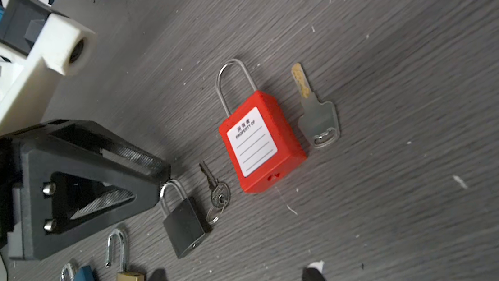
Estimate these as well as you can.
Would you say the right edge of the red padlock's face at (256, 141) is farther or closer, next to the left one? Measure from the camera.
closer
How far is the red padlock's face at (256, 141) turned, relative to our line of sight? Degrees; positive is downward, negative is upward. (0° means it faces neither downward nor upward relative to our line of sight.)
-8
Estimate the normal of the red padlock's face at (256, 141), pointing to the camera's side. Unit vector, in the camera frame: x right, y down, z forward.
(-0.62, -0.11, -0.78)
